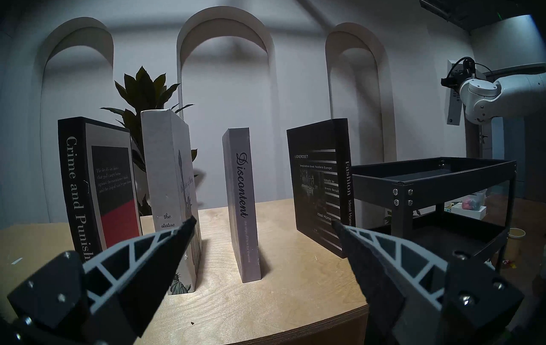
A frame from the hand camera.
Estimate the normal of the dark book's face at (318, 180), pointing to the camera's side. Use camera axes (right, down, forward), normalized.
(-0.91, 0.15, -0.38)
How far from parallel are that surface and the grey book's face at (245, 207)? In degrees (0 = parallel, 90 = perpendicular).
81 deg
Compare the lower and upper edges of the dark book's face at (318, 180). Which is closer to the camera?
upper
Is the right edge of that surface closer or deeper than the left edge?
closer
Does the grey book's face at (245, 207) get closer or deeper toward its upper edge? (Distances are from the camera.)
closer
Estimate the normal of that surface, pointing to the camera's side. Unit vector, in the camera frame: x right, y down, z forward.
(0.24, 0.09, -0.97)
